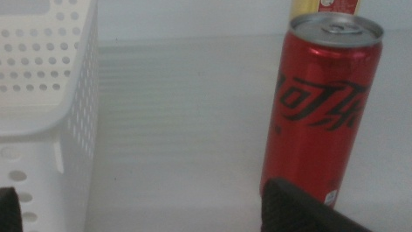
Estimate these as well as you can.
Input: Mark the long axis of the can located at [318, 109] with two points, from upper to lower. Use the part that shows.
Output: [337, 13] and [299, 202]
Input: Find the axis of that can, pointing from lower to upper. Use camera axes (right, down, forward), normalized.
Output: (0.03, -0.84, -0.54)
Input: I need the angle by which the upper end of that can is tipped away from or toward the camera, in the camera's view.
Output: 32° toward the camera
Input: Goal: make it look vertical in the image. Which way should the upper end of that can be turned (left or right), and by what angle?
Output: turn it 12° left
